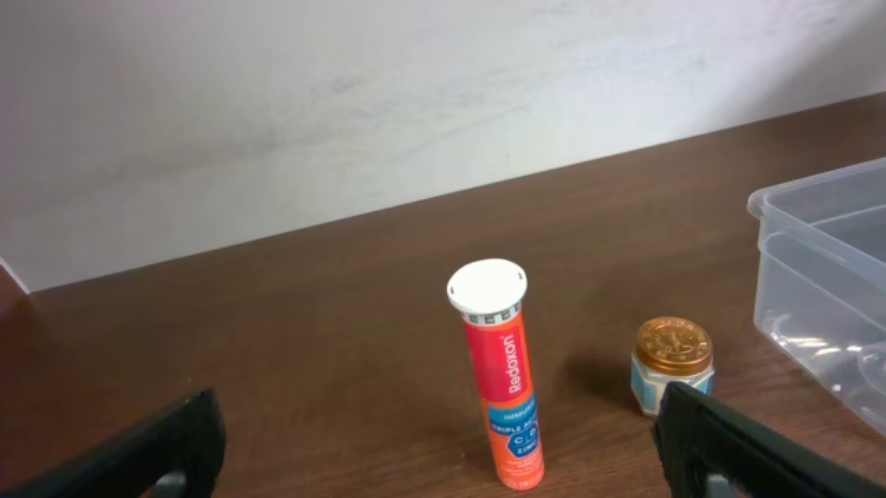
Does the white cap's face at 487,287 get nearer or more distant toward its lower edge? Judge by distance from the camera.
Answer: Nearer.
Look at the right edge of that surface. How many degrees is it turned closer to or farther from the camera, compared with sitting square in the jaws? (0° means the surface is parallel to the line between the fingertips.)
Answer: 12° closer.
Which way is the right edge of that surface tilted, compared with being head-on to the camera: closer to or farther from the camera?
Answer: Closer.
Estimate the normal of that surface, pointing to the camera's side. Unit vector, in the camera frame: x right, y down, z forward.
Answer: x=-0.20, y=-0.79, z=-0.58
